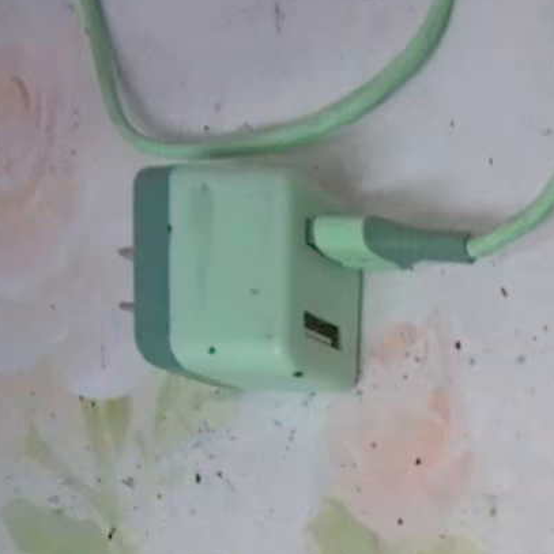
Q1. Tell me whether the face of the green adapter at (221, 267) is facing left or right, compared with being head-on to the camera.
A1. Left

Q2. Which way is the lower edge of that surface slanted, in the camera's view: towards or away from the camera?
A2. Towards

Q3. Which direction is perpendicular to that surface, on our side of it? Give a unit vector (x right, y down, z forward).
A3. [-0.67, -0.24, -0.70]

